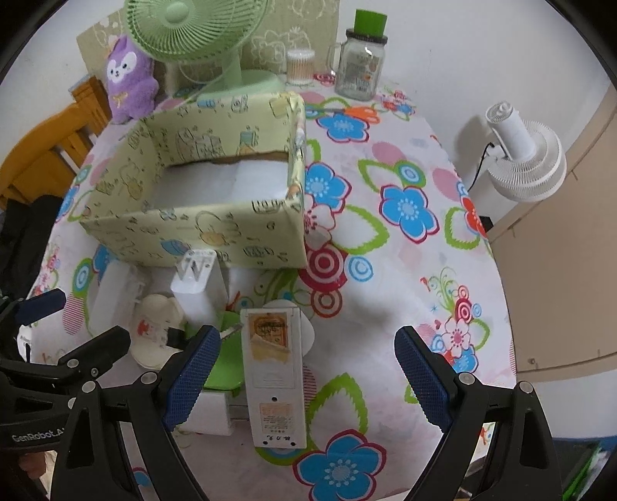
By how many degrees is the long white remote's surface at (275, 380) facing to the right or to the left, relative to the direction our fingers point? Left by 3°
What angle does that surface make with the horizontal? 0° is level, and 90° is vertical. 15°
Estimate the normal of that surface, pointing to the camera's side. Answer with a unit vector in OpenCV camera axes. x=-0.03, y=-0.19, z=-0.98
